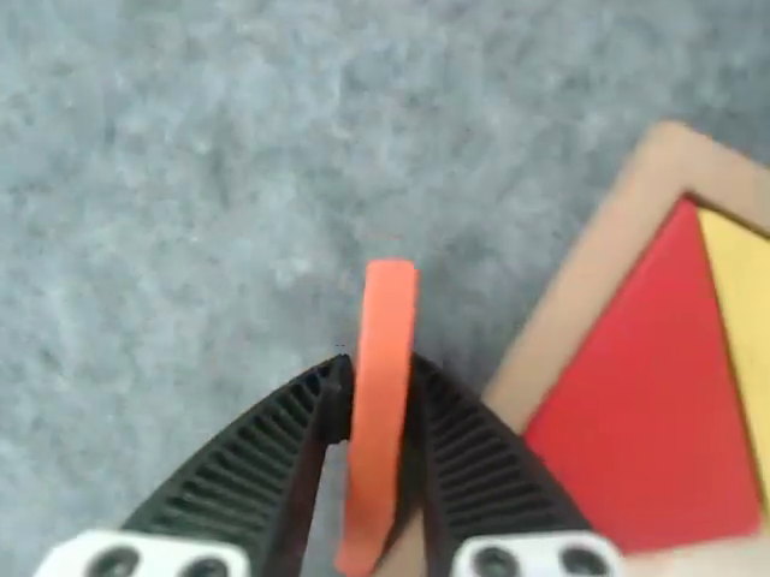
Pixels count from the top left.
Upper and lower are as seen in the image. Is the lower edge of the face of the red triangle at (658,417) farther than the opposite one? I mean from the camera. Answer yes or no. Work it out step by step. Normal (right, down, forward): (-0.13, 0.15, -0.98)
Result: Yes
